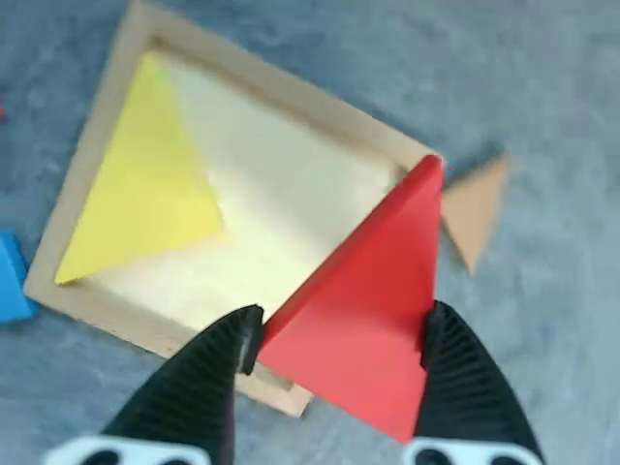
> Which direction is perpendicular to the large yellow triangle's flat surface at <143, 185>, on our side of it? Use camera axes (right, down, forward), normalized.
(-0.01, 0.20, -0.98)
